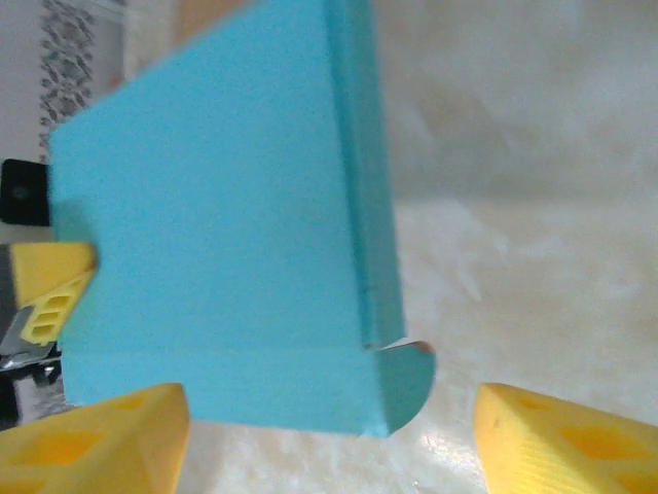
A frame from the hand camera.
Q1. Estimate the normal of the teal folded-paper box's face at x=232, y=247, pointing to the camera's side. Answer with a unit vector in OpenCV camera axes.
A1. x=-0.54, y=-0.02, z=-0.84

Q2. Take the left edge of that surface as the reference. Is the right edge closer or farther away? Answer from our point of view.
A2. closer

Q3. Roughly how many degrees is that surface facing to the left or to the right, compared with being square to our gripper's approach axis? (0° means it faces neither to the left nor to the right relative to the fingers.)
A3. 35 degrees left

